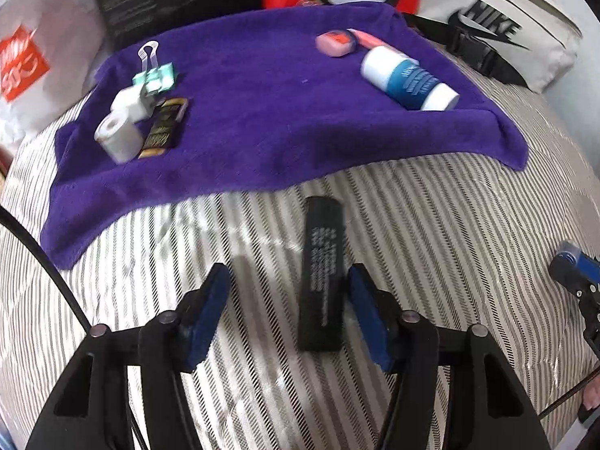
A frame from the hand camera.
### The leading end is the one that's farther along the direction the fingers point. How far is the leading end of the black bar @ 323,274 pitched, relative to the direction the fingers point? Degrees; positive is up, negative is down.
52

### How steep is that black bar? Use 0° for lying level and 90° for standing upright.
5°.

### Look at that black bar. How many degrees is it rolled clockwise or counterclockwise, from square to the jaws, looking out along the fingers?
5° clockwise.

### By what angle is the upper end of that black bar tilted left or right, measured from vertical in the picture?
3° right.

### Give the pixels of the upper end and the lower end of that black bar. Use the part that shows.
325,195 and 318,352

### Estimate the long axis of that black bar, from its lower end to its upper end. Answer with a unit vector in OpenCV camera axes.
[0.06, -0.95, 0.31]

